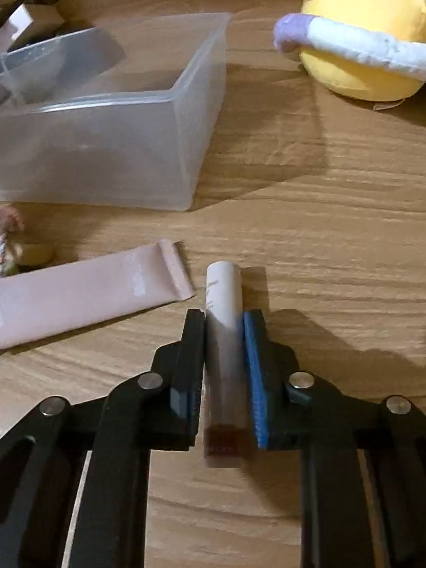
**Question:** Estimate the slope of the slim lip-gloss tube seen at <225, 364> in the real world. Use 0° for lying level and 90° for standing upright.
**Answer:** 1 degree

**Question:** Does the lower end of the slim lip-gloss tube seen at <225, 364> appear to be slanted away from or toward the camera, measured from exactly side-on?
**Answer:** toward

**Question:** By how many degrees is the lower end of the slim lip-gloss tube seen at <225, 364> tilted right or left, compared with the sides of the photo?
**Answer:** right by 2 degrees

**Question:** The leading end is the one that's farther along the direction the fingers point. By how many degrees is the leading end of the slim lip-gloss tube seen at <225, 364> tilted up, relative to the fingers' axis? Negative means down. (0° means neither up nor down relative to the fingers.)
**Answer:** 38

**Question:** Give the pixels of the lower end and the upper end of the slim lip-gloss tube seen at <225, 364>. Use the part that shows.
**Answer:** <228, 467> and <222, 260>

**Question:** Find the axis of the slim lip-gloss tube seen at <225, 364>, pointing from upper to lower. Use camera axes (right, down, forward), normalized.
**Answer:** x=0.01, y=0.87, z=-0.50

